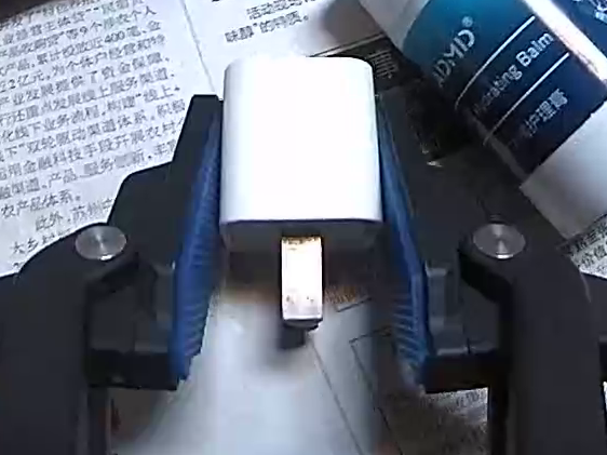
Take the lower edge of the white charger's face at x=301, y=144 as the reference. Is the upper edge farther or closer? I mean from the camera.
Farther.
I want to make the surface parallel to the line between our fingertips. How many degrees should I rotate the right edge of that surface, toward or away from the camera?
Turn it 3 deg toward the camera.
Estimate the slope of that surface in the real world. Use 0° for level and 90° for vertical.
3 deg.
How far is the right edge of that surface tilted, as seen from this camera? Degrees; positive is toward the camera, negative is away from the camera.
-5
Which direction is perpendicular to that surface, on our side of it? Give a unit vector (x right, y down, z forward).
(0.08, -0.20, -0.98)
